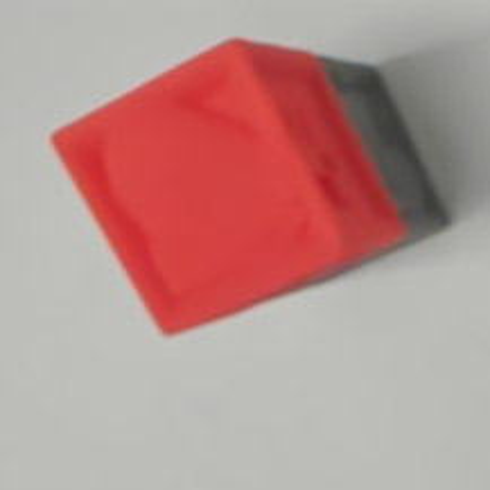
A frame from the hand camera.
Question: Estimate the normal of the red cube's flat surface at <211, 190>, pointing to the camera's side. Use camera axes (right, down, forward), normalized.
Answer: x=-0.40, y=0.09, z=-0.91

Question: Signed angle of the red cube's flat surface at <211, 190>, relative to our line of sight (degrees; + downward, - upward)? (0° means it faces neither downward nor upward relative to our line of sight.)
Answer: 3

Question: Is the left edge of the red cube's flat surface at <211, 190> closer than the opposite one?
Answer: No

